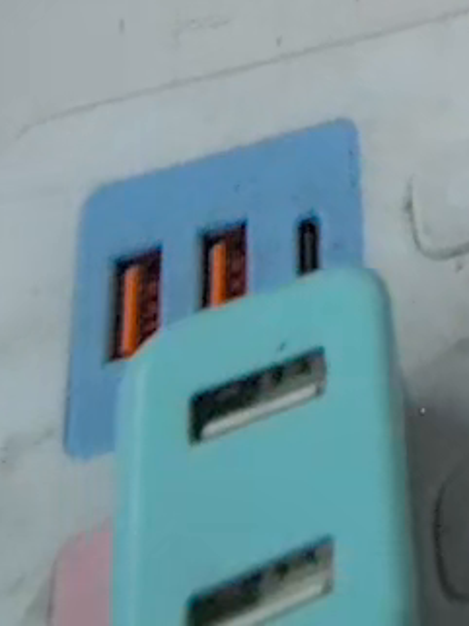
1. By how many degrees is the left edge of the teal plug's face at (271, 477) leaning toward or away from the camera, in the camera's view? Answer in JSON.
{"direction": "away", "degrees": 5}
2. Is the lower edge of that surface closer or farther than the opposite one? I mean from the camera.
Closer
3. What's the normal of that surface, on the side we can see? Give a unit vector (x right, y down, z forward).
(-0.11, -0.37, -0.92)
